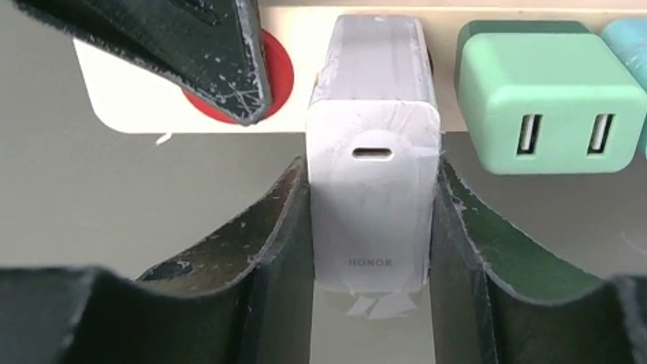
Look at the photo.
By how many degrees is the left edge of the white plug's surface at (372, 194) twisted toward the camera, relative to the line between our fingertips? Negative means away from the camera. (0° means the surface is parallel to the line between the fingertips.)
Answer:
-1
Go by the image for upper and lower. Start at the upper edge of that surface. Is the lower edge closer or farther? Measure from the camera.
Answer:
farther
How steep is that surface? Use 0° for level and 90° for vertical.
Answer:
24°
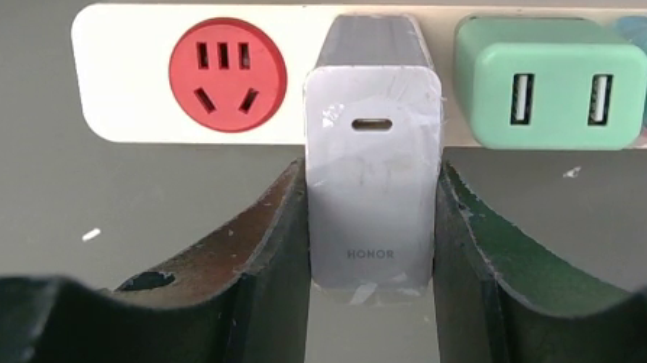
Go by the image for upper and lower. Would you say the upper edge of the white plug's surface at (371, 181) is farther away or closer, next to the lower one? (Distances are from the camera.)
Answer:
closer
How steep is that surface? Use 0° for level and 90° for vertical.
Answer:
5°
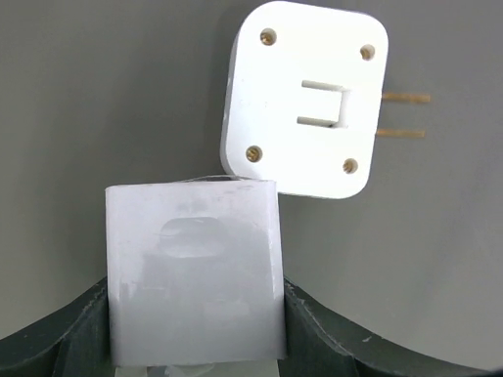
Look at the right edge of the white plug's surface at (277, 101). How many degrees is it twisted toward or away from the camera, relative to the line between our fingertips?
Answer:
away by 6°
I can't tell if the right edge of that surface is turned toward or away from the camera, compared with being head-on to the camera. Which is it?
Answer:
away
